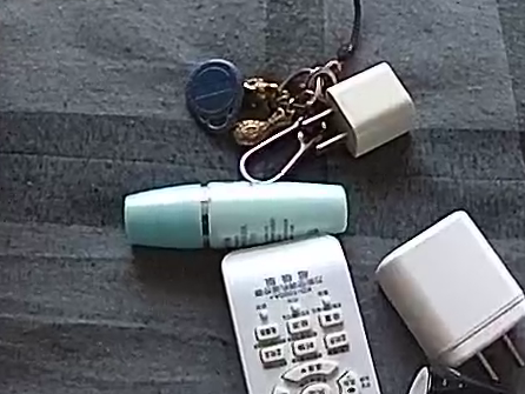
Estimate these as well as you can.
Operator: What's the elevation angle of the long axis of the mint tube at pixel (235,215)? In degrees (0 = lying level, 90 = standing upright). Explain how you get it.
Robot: Ends: right (349,209); left (122,220)
Axis, left to right (right, down, forward): x=1.00, y=-0.04, z=0.06
Up: x=0.03, y=-0.40, z=-0.92
Result: 1 degree
